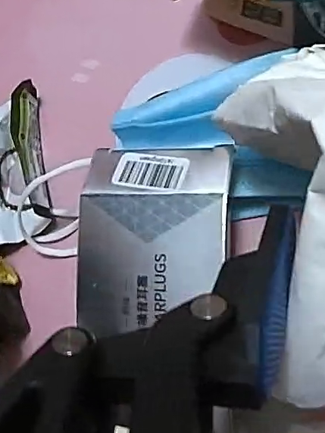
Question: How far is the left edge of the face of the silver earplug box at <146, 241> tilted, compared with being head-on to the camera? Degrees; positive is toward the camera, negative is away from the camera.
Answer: -27

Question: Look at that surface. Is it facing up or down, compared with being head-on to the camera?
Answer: Up

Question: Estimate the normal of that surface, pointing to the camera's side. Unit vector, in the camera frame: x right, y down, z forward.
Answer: (-0.42, -0.23, -0.88)

